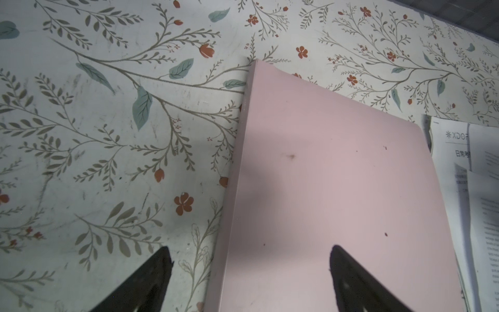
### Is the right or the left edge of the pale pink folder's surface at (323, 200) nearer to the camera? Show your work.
Normal (right, down, forward): x=0.24, y=-0.24, z=-0.94
Result: Left

